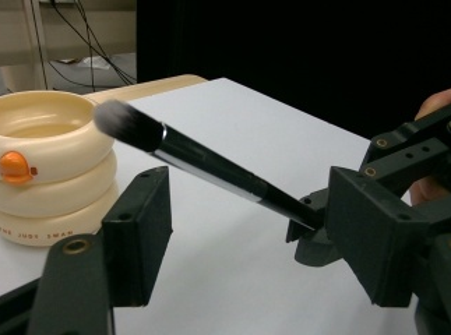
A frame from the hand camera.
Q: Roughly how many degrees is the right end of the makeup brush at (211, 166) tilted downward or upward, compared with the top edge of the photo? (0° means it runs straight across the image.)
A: Down by 27 degrees.
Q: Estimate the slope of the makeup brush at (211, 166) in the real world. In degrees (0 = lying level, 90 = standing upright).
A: 34 degrees.
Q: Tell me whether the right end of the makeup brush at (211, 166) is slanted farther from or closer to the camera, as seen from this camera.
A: Farther.
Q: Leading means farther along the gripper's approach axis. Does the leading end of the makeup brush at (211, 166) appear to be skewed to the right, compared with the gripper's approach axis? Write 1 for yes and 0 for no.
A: 1
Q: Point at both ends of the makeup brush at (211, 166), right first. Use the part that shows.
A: (322, 223) and (96, 107)
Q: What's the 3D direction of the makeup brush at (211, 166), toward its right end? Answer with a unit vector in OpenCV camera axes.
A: x=0.67, y=0.36, z=0.66
